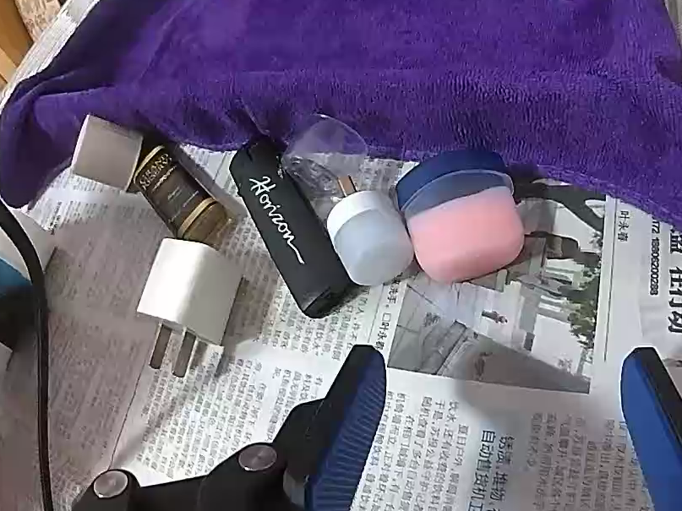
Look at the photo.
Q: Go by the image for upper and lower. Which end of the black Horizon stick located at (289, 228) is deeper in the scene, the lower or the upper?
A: The upper end.
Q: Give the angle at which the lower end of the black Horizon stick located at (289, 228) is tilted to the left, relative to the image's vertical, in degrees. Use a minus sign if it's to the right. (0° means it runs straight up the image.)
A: -28
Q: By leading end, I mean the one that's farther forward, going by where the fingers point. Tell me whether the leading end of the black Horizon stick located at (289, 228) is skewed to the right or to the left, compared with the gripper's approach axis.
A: Left.
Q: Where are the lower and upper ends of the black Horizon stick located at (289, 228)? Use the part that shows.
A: (335, 310) and (246, 144)
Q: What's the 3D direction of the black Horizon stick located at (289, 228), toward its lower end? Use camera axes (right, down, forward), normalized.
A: [0.44, 0.70, -0.56]
